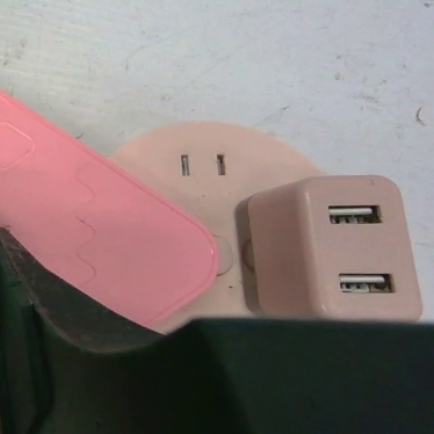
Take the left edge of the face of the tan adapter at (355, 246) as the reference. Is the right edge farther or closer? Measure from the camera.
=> farther
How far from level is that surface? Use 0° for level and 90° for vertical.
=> 3 deg
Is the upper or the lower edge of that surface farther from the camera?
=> upper
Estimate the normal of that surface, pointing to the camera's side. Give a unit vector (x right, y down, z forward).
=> (0.35, -0.20, -0.92)
